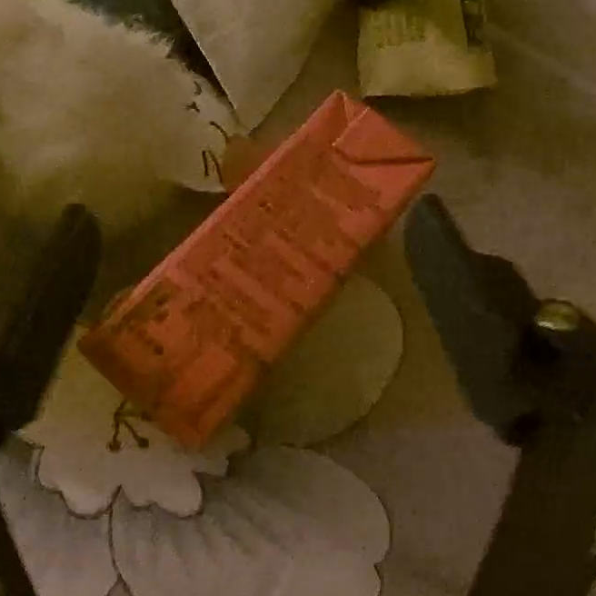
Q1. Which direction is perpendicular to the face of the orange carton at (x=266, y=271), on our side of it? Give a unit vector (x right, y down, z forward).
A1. x=0.20, y=-0.19, z=-0.96

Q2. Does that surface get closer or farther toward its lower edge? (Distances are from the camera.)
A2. closer

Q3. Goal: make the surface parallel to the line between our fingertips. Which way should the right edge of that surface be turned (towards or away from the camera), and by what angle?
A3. turn it towards the camera by 7 degrees

